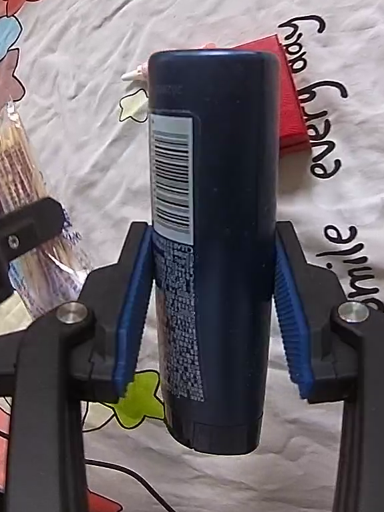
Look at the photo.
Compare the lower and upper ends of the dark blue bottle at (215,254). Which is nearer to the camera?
upper
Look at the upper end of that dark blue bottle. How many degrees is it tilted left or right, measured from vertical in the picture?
0°
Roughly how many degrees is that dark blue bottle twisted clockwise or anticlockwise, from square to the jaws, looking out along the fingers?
0°
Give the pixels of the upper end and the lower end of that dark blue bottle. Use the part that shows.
(215,49) and (215,455)
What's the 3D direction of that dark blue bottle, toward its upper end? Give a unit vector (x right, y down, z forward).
(-0.01, -0.95, -0.31)
